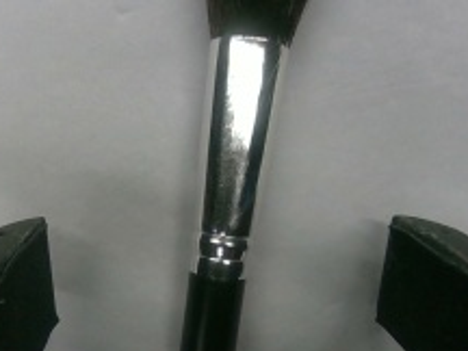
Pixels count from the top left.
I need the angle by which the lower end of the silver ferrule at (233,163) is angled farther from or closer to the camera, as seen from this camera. closer to the camera by 3°
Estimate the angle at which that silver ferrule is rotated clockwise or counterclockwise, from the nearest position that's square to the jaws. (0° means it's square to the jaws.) clockwise by 5°
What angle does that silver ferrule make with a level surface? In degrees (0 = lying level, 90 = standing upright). 0°
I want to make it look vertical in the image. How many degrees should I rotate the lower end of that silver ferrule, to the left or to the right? turn it to the right by 6°
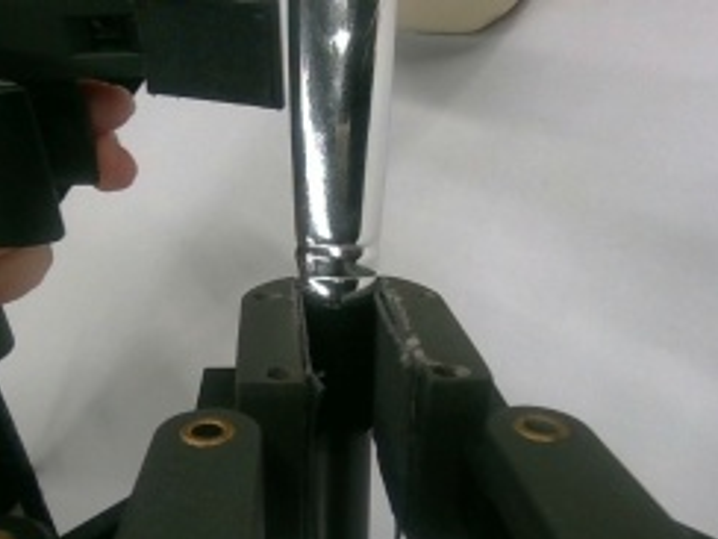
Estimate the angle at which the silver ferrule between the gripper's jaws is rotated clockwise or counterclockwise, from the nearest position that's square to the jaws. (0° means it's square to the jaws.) counterclockwise by 1°
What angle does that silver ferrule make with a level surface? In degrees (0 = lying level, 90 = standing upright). 33°
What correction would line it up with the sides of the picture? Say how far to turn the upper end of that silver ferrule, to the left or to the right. 0°
